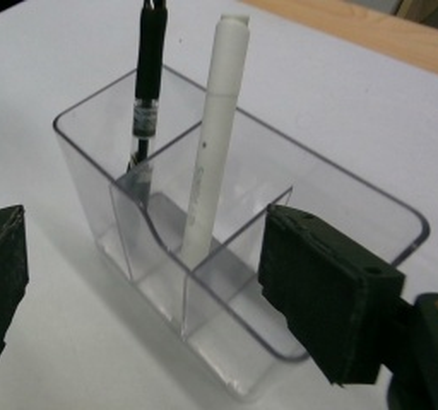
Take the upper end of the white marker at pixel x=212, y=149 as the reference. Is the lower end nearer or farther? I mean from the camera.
Farther
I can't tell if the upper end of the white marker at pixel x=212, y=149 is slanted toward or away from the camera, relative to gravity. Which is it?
Away from the camera
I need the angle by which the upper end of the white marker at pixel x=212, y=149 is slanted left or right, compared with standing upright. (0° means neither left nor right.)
Right by 3°
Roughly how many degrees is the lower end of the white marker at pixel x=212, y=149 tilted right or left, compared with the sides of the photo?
Left by 9°
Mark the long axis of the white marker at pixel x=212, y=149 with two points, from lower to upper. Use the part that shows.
x=193, y=269 and x=233, y=15
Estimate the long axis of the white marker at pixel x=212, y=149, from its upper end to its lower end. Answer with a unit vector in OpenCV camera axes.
(-0.15, 0.89, 0.43)
